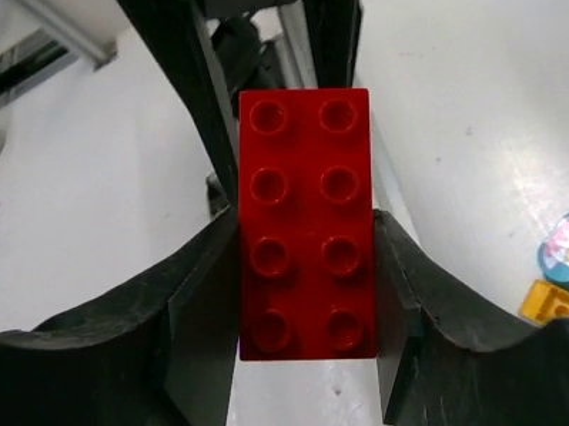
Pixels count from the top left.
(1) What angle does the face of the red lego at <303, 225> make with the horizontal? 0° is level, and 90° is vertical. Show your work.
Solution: Normal (right, down, forward): (-0.08, -0.10, -0.99)
Up: (-0.49, -0.37, -0.79)
Result: 31°.
